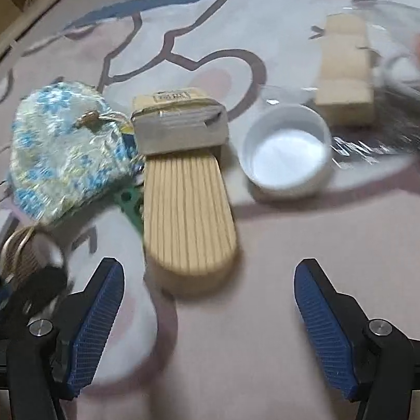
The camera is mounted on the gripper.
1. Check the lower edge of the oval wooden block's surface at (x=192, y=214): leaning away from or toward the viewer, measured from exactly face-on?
Toward
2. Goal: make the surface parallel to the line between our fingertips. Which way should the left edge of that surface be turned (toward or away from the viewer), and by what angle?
Turn it 6° away from the viewer
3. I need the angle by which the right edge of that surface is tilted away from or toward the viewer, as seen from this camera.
5° away
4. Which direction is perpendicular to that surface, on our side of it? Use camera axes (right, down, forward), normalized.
(0.11, -0.63, -0.77)
